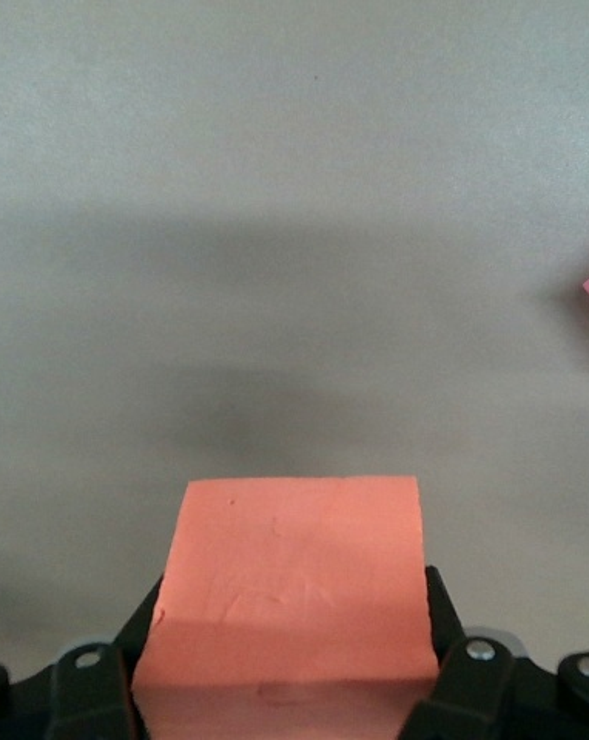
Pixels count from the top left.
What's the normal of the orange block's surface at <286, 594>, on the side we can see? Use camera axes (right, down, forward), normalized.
[-0.04, -0.86, -0.51]
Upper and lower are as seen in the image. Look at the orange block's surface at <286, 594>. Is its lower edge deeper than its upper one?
No
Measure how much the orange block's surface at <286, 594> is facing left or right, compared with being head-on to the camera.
Left by 4°
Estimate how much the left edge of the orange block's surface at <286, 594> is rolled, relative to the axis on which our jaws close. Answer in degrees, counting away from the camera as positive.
-1
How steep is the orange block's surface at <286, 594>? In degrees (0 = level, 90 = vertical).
76°
